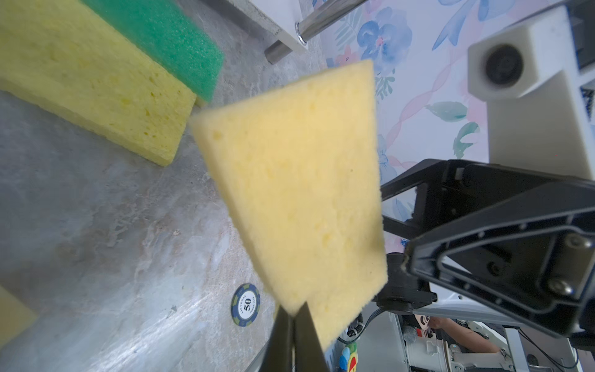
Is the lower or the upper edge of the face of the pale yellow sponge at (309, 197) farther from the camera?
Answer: the lower edge
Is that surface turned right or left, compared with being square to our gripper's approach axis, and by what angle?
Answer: 33° right
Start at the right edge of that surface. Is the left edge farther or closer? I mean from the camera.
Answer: closer
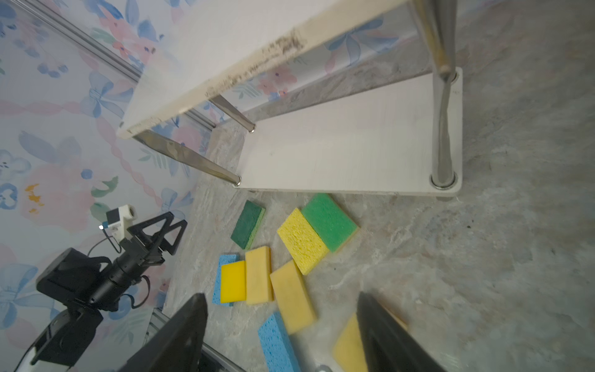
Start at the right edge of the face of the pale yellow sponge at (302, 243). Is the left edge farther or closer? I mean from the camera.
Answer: farther
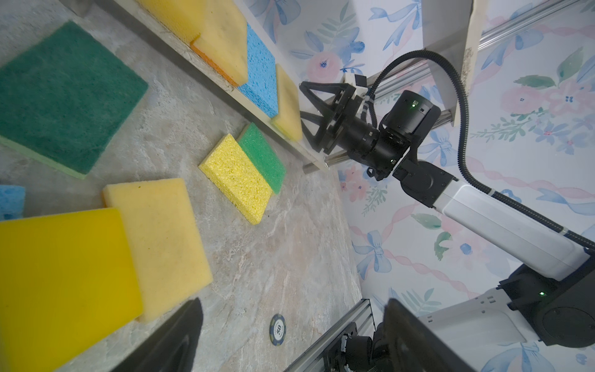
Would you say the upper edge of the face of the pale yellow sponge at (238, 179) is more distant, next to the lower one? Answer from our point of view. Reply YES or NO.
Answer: YES
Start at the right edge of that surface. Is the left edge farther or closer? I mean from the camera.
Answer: closer
